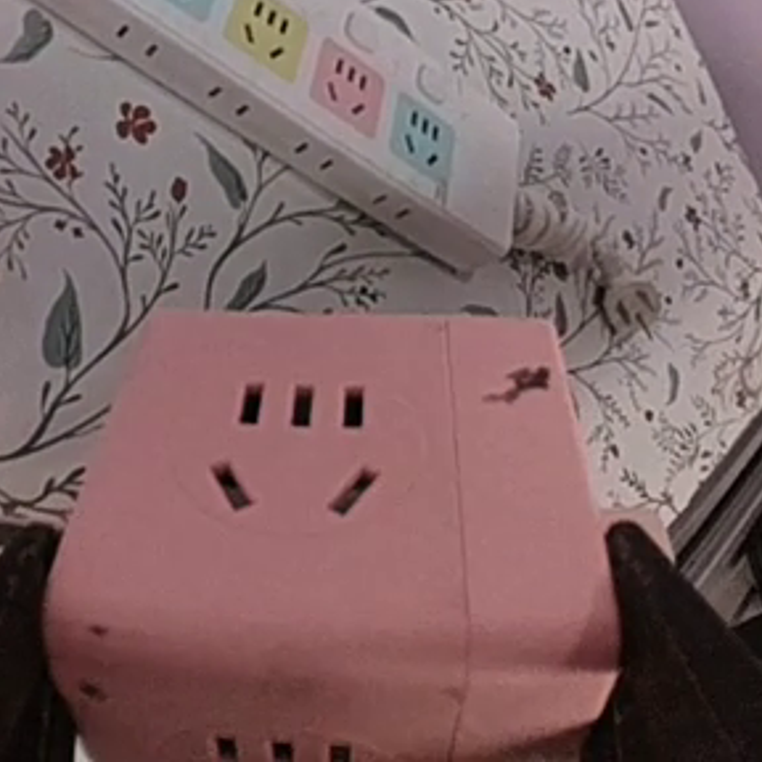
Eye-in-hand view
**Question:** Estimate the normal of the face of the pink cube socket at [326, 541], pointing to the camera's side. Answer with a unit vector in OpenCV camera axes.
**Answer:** (0.05, -0.76, -0.65)

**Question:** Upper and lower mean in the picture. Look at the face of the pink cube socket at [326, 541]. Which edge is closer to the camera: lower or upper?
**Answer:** lower

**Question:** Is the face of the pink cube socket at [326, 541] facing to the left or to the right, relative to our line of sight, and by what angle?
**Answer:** 2 degrees right

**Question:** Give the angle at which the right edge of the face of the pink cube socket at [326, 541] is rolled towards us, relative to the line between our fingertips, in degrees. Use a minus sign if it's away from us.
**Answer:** -1

